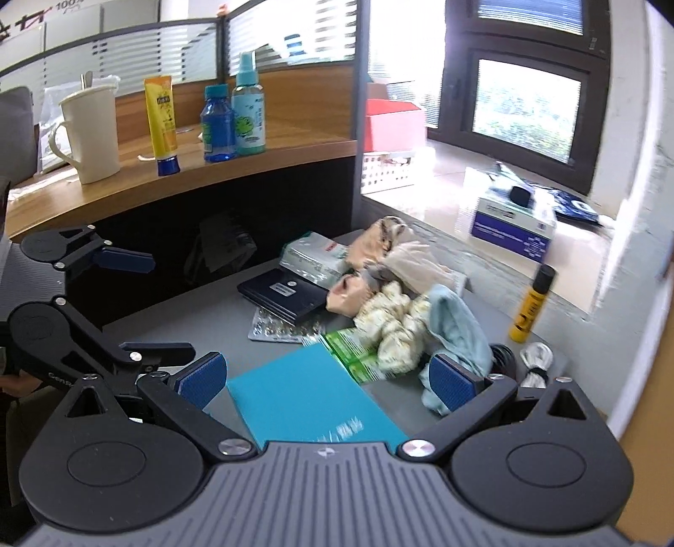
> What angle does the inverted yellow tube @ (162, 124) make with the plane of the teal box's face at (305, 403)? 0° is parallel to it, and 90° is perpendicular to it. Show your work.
Ends: upper (156, 74); lower (170, 175)
Axis, lower to upper (right, down, forward): (-0.01, -0.84, -0.54)
Other normal: (0.03, -0.83, -0.56)
Result: 88°
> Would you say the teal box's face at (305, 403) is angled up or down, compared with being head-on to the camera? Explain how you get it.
Normal (right, down, forward): (0.03, -0.83, -0.56)
Result: up
